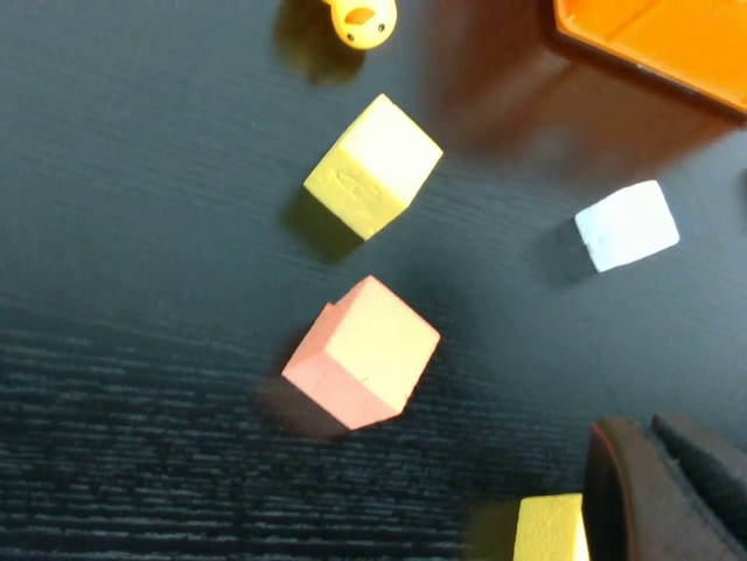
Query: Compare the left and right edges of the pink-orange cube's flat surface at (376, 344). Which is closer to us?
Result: the left edge
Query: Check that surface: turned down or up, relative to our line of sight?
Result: up
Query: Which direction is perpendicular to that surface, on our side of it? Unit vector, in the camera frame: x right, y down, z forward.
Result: x=0.44, y=-0.32, z=-0.84
